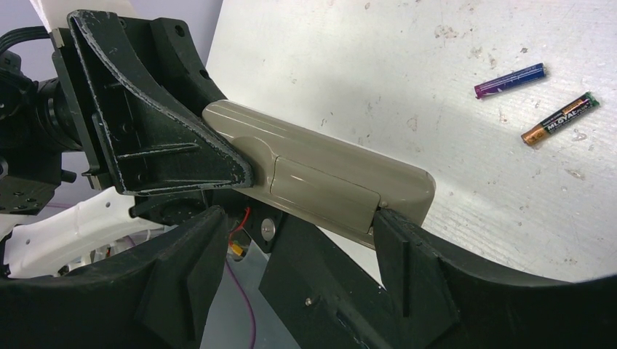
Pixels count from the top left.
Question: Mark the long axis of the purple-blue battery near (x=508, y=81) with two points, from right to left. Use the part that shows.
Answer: (x=544, y=69) and (x=475, y=92)

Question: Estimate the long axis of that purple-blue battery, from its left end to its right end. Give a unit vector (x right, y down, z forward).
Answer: [0.69, -0.18, -0.70]

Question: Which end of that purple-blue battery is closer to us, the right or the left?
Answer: right

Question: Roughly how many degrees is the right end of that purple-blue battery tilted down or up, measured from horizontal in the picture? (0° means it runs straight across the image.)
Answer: up by 19°

